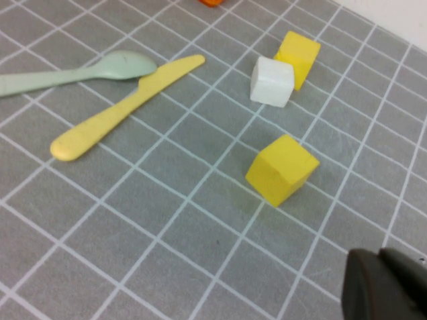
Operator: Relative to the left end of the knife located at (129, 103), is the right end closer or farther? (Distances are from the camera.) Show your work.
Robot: Ends: right (199, 50); left (55, 158)
Axis, left to right (right, down, forward): x=0.52, y=-0.57, z=0.64
Result: farther
